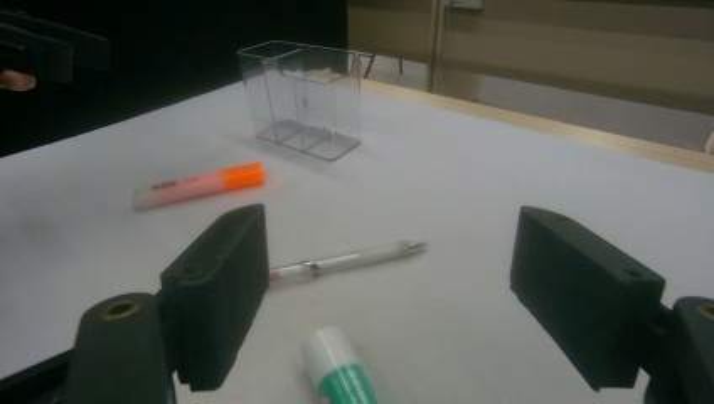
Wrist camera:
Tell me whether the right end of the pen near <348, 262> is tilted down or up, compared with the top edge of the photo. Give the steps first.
Ends: right <427, 244>; left <268, 279>
Result: Up
